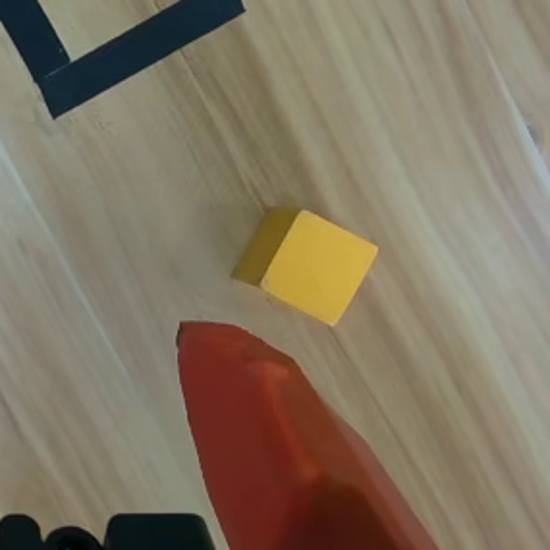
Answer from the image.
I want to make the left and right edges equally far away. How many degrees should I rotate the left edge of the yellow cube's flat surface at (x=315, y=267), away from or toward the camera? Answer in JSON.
{"turn": "away", "degrees": 22}

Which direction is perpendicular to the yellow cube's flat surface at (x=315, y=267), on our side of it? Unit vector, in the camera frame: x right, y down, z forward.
x=0.33, y=0.10, z=-0.94

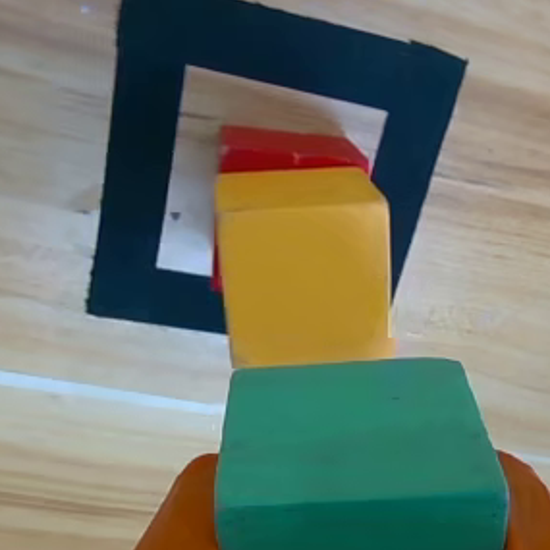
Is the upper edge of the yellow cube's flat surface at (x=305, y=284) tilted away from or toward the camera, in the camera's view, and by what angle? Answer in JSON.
{"direction": "toward", "degrees": 18}

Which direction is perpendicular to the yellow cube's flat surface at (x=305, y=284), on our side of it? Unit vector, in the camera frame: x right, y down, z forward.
x=0.08, y=0.29, z=-0.95

